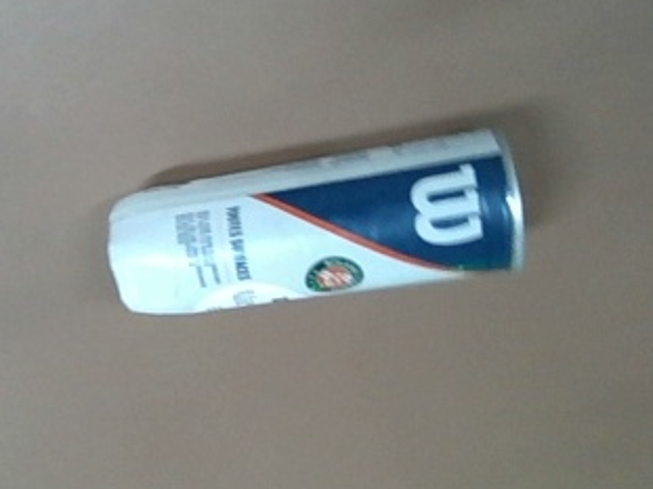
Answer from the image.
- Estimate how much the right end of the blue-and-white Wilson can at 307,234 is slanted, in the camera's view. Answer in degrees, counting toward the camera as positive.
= 6
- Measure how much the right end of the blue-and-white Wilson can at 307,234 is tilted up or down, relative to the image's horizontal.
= up by 9°
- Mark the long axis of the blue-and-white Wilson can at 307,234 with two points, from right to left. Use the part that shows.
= 520,200 and 110,265
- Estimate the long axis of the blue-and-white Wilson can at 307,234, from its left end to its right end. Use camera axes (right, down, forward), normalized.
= x=0.98, y=-0.16, z=-0.08
